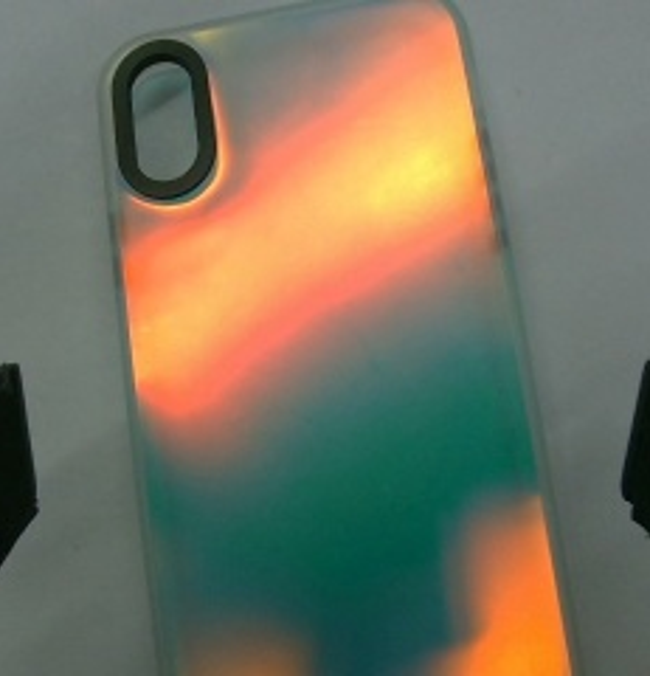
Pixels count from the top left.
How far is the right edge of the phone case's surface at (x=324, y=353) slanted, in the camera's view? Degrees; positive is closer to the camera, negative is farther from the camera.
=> -1
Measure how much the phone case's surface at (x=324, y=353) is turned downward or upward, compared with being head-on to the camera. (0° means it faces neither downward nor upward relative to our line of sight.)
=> Up by 6 degrees
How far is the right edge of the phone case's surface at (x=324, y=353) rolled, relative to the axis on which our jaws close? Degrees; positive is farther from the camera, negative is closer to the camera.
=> -3
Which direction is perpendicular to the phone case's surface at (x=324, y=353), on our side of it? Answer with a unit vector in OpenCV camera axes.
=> [0.02, -0.13, -0.99]
